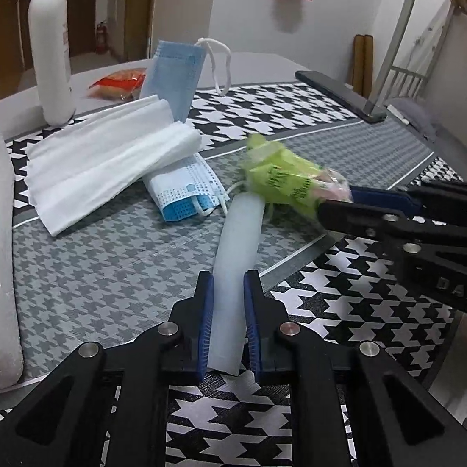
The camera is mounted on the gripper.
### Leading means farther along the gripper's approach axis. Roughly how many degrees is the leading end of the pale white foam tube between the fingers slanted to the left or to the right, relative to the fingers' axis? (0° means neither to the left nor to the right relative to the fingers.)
9 deg to the right

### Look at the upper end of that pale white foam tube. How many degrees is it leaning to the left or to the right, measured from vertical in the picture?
7 deg to the right

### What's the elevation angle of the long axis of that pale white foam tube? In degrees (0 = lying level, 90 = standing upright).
3 deg

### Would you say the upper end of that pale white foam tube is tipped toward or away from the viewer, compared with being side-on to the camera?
away from the viewer

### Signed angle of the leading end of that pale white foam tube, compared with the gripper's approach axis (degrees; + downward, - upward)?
-35

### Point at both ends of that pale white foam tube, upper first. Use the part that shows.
(243,192) and (219,373)

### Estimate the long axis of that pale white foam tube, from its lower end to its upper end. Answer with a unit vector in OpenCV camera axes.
x=0.11, y=-0.82, z=0.57

